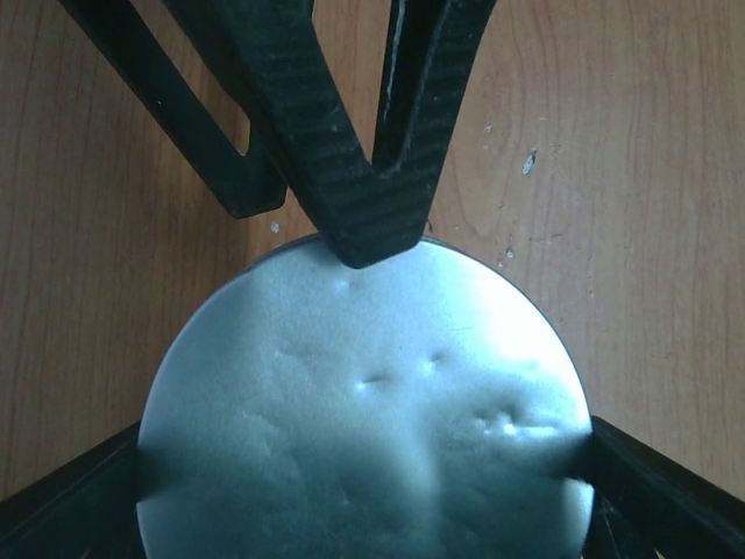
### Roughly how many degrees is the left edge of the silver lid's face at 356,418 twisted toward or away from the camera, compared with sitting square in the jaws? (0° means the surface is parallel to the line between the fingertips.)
Toward by 1 degree

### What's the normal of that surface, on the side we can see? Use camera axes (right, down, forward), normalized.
x=0.01, y=-0.07, z=-1.00

